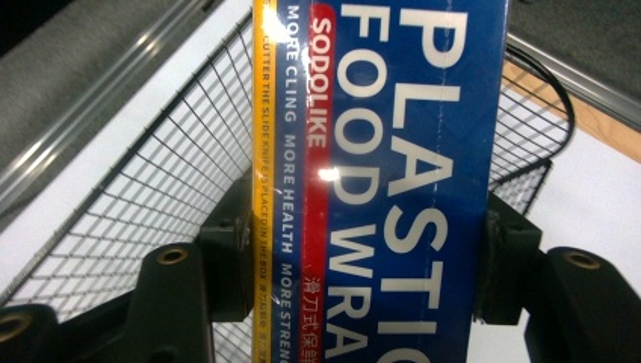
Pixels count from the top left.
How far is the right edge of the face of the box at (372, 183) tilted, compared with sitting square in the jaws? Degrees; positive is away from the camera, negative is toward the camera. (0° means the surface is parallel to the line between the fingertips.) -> -1
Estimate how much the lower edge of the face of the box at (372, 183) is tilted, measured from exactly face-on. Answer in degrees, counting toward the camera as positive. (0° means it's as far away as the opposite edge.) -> -7
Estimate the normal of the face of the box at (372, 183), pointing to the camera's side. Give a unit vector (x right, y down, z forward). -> (0.00, 0.11, -0.99)
